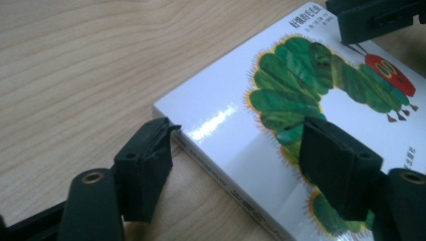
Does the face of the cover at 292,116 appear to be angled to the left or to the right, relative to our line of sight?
right
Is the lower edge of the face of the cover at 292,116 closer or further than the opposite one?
closer
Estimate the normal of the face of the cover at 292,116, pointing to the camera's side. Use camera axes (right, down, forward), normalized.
(0.22, -0.48, -0.85)
